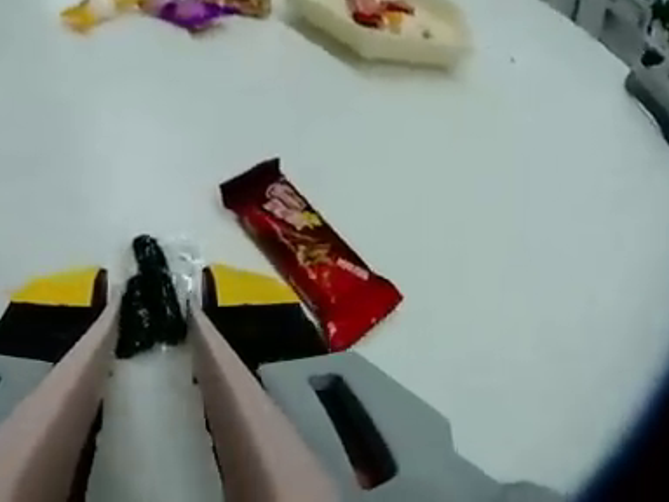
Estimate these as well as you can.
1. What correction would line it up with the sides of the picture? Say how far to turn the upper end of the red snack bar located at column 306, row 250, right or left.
Turn it 40 degrees right.
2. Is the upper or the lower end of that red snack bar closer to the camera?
Lower.
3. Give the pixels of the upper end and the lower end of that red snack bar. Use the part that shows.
column 238, row 170 and column 371, row 328
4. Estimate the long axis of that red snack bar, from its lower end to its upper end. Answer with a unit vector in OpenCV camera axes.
[-0.66, -0.73, 0.17]
